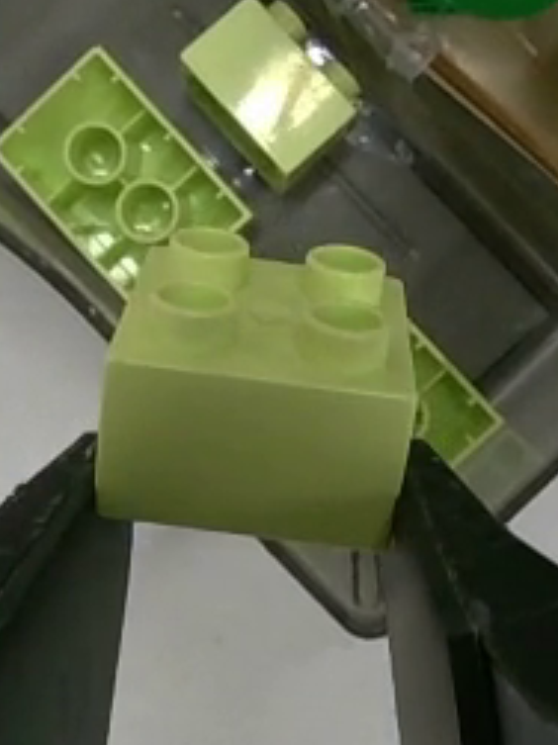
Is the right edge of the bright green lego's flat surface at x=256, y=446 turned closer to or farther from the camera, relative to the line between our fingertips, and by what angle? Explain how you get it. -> Normal (right, down, forward): [-0.04, 0.42, -0.91]
Line between the fingertips: [1.00, -0.01, -0.02]
Result: 1 degree closer to the camera.
